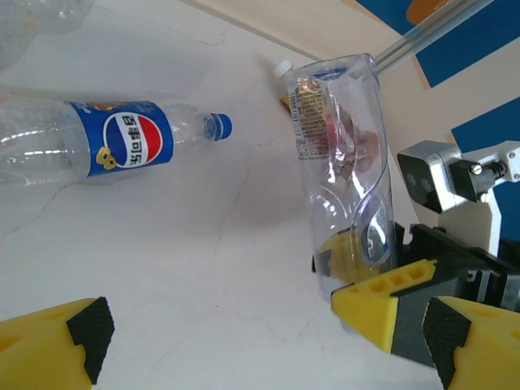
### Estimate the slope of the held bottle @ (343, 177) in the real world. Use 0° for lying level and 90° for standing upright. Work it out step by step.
Ends: upper (327, 59); lower (358, 294)
Axis, lower to upper (right, down, forward): [-0.20, -0.94, -0.27]
Up: [0.64, -0.36, -0.68]
Result: 24 degrees

